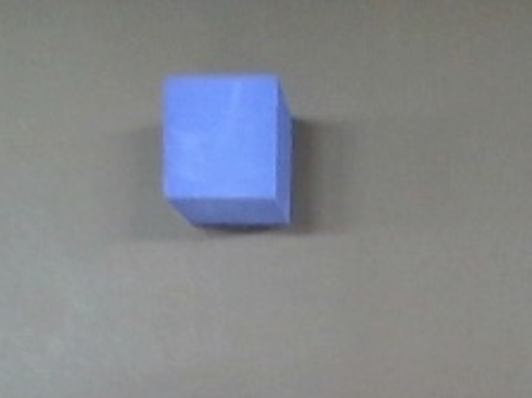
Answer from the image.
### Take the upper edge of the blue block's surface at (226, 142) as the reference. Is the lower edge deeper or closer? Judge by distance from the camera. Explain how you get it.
Normal (right, down, forward): (-0.13, -0.22, -0.97)
Result: Closer.

